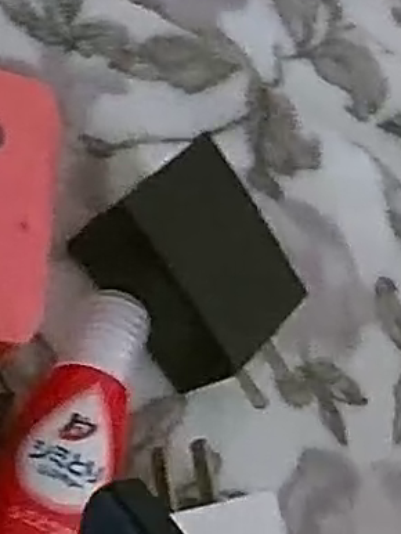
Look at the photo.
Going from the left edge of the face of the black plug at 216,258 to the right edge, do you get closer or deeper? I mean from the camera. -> deeper
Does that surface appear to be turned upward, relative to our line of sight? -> yes
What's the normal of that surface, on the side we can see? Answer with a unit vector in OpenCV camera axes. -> x=0.60, y=-0.25, z=-0.76
